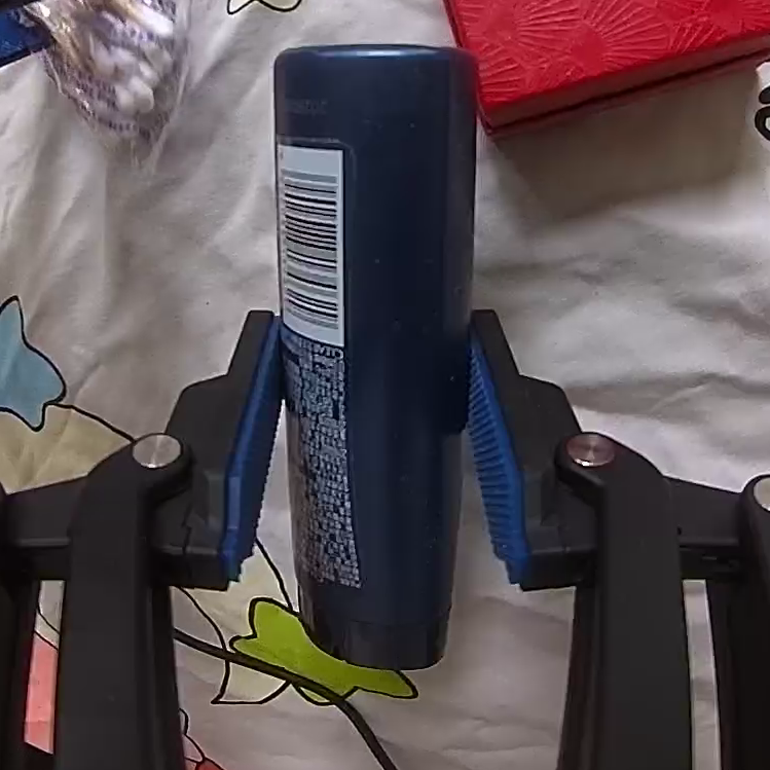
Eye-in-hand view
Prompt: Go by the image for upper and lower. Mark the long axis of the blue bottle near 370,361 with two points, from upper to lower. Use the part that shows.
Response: 372,45 and 369,671

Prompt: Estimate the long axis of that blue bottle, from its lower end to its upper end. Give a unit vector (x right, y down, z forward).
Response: (0.01, -0.92, -0.40)

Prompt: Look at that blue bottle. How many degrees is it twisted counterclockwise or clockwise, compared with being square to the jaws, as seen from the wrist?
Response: 0°

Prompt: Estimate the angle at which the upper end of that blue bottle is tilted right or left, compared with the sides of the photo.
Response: 0°

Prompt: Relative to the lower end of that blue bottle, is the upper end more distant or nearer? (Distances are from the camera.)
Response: nearer

